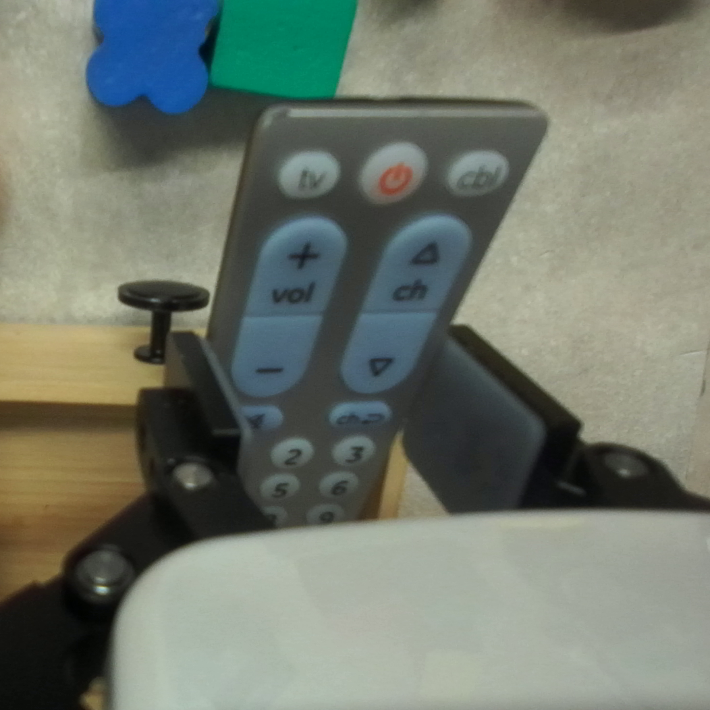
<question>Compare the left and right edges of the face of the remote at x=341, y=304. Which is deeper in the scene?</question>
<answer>right</answer>
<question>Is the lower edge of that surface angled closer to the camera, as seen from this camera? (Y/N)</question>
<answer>N</answer>
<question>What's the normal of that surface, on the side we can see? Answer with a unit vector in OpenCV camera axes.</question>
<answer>[0.34, 0.62, -0.71]</answer>
